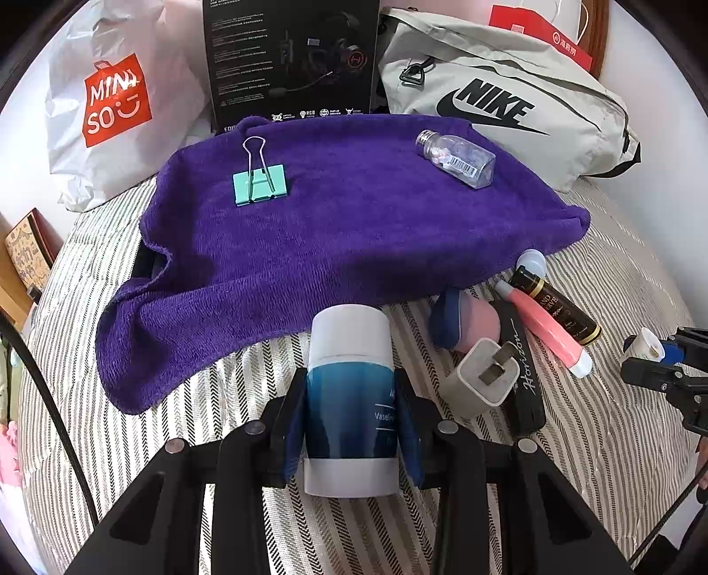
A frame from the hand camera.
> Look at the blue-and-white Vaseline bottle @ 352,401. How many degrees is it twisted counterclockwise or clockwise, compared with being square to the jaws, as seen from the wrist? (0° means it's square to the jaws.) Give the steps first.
Ends: upper 353,304; lower 350,497
Axis, lower to upper (right, down, forward): (0.01, -0.86, 0.51)
Fingers: (-0.02, -0.20, 0.98)
Result: Clockwise by 1°.
